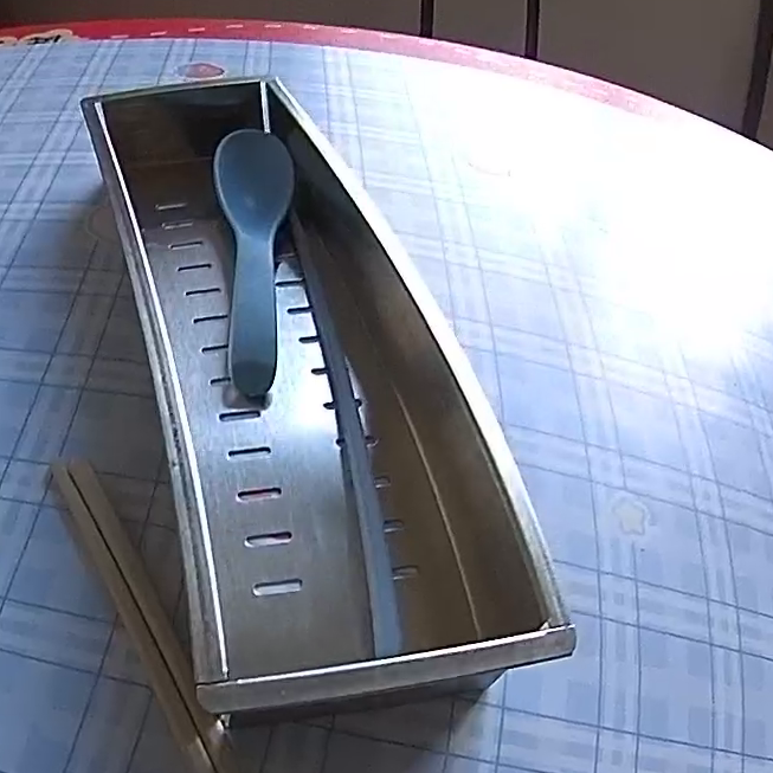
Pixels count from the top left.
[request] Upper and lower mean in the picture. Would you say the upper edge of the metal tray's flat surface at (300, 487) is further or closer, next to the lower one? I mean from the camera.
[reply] Further.
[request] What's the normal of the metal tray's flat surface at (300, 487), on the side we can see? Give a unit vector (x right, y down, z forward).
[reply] x=0.18, y=-0.67, z=-0.72
